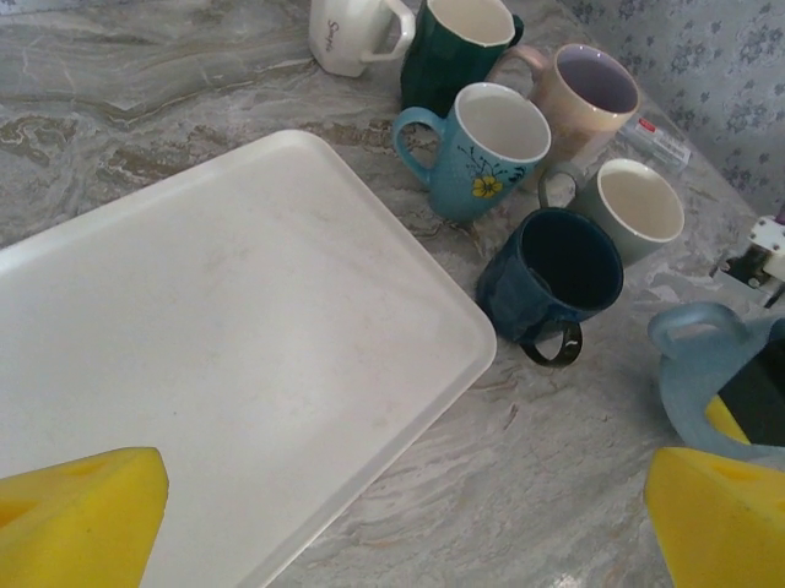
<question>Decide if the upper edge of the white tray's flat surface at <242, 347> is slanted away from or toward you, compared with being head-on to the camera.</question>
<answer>Away</answer>
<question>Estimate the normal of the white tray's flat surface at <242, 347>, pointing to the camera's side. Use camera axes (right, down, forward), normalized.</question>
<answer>x=0.28, y=-0.43, z=-0.86</answer>
